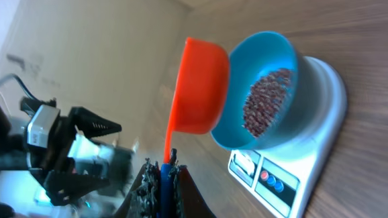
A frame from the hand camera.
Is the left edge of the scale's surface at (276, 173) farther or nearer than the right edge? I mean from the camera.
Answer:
farther
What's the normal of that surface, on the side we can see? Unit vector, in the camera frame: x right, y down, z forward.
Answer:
(-0.88, -0.20, -0.43)
